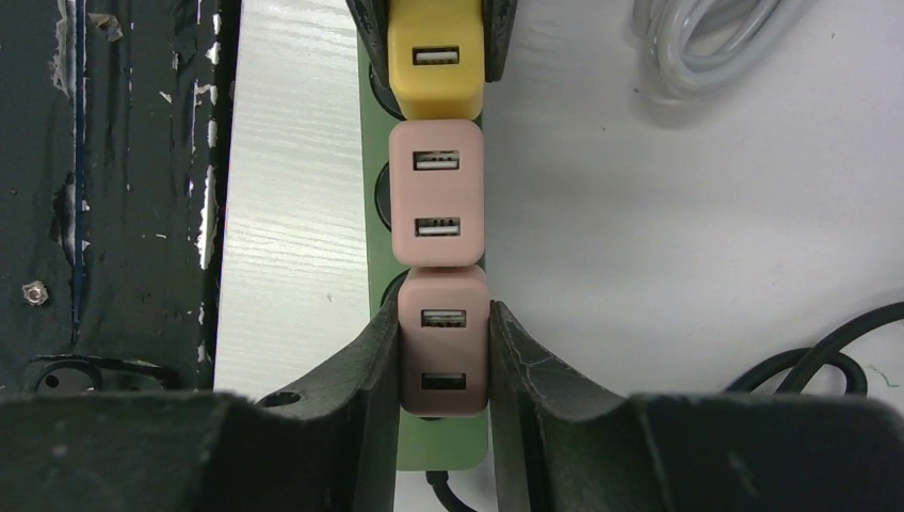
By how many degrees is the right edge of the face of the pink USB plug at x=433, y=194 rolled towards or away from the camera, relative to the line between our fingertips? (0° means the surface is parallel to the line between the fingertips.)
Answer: 0 degrees
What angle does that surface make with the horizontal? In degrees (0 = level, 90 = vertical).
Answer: 3 degrees
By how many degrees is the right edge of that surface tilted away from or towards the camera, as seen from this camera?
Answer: towards by 3 degrees
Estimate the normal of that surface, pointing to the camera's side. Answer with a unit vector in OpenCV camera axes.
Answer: x=0.00, y=0.11, z=-0.99
